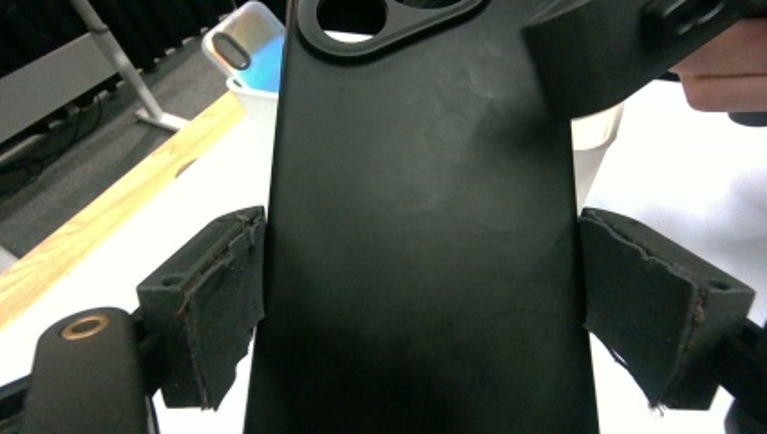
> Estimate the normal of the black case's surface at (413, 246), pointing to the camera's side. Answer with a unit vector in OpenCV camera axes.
(0.02, -0.15, -0.99)
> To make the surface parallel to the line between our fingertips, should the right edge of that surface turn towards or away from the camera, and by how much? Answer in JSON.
{"turn": "towards", "degrees": 1}
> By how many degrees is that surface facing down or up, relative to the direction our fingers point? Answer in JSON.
{"direction": "up", "degrees": 26}
